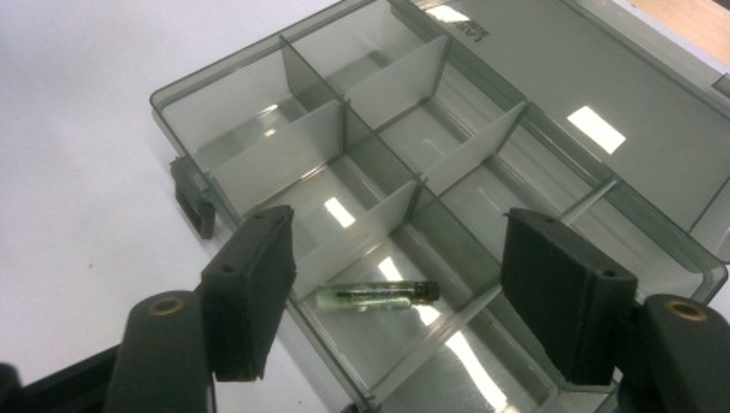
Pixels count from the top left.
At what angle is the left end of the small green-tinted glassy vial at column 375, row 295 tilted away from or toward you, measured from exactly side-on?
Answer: 4 degrees toward me
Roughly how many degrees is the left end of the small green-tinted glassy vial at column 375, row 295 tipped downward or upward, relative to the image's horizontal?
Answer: 3 degrees downward
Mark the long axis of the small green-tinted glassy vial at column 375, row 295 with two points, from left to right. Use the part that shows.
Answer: column 312, row 298 and column 439, row 291
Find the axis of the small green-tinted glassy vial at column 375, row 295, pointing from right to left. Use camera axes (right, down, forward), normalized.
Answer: (-1.00, 0.04, -0.06)
